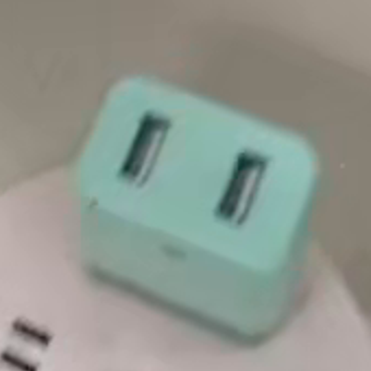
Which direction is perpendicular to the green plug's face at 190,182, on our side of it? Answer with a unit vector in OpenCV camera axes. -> x=0.01, y=-0.37, z=-0.93
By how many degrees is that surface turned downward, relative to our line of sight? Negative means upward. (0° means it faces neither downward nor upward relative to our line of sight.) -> -22
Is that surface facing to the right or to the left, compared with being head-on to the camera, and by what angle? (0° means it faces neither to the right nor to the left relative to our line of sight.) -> 1° right
